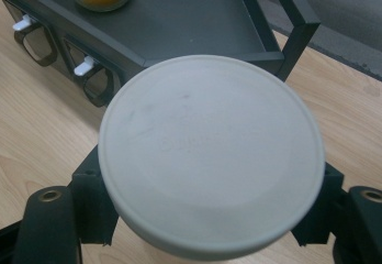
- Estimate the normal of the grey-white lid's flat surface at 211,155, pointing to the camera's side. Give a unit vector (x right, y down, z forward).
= [0.06, -0.51, -0.86]
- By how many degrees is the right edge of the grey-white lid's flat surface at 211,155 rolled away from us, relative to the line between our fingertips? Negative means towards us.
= 0
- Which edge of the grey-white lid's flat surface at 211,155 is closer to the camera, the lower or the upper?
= lower
